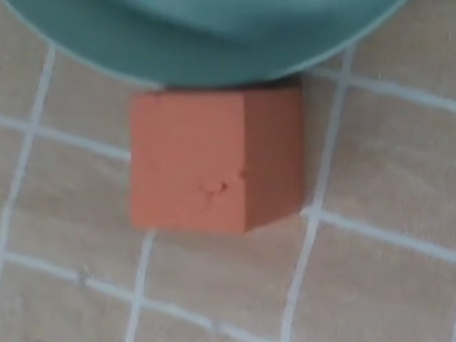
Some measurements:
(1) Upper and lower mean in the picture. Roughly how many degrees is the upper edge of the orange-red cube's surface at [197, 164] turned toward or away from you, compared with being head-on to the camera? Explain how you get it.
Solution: Normal (right, down, forward): (-0.45, 0.12, -0.89)
Result: Toward by 8°.
